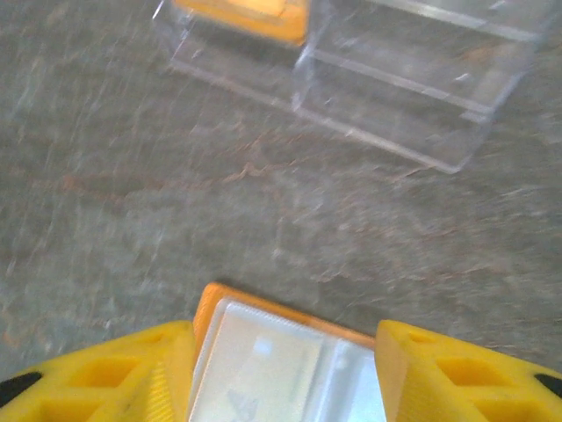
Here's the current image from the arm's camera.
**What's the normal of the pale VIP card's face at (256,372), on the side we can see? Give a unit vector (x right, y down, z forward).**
[-0.16, -0.21, -0.96]

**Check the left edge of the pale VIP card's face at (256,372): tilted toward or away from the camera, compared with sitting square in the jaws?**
away

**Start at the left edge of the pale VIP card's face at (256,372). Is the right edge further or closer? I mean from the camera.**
closer

